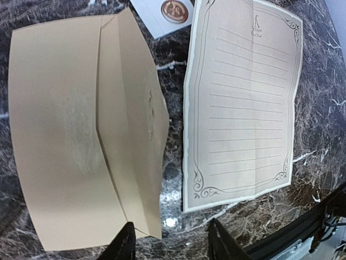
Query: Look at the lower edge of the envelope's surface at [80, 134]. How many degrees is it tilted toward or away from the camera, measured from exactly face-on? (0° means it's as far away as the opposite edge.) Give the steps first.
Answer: Normal (right, down, forward): (0.35, -0.02, -0.94)
Result: 0 deg.
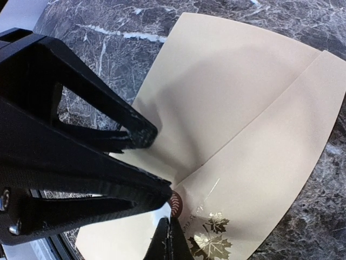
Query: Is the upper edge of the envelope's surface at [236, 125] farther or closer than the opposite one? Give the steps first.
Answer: Normal (right, down, forward): (-0.45, -0.12, -0.89)
Result: Farther.
